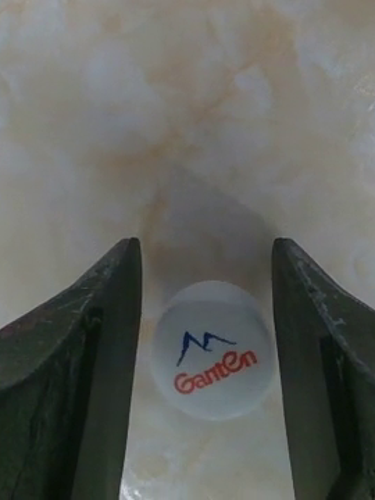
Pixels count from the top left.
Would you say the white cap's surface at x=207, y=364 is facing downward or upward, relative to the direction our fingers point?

upward

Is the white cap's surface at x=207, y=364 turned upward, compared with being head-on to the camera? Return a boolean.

false

